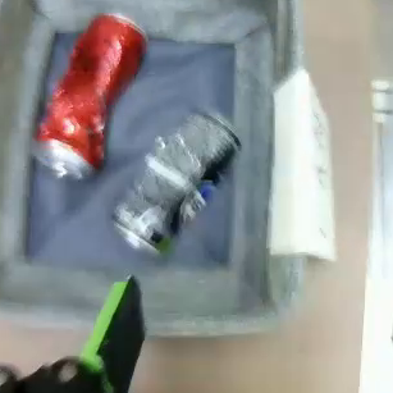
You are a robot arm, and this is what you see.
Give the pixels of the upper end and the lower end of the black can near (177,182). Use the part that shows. (223,120) and (131,245)
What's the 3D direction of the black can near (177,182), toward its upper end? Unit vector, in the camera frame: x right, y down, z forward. x=0.59, y=-0.81, z=0.03
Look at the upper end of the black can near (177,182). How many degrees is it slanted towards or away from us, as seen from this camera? 2 degrees away from us
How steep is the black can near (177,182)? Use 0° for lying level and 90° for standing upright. 11 degrees
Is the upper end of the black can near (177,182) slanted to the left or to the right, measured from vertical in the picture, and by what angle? 36 degrees to the right
